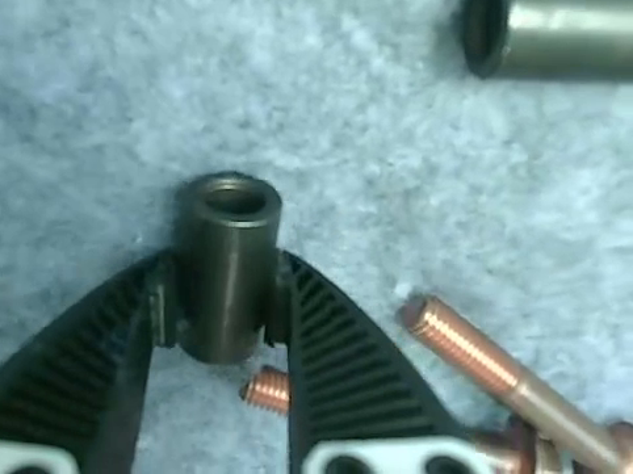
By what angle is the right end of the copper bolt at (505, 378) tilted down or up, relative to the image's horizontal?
38 deg down
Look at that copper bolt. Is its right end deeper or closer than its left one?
deeper
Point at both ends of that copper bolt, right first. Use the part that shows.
(620, 467) and (407, 301)
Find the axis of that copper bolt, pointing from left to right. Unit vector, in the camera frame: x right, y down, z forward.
[0.73, 0.57, 0.37]
